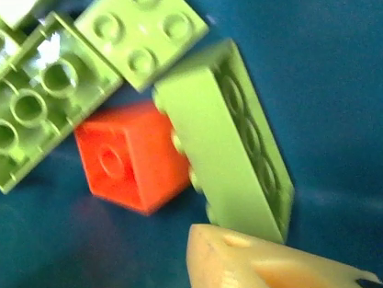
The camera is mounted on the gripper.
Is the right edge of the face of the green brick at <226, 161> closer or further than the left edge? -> Closer
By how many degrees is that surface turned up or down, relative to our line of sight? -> Down by 31 degrees
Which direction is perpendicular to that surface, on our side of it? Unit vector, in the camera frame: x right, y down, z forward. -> (-0.25, 0.48, -0.84)
